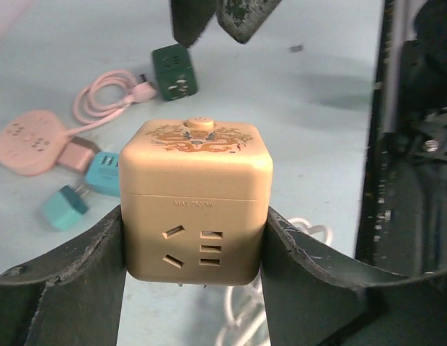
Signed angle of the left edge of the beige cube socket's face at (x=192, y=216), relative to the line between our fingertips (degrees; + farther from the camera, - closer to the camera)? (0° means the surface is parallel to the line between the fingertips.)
2
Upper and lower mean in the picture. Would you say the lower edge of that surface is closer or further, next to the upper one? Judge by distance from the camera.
further
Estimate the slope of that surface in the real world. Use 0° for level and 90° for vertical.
51 degrees
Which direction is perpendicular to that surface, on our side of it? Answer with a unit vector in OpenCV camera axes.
x=0.03, y=0.39, z=-0.92
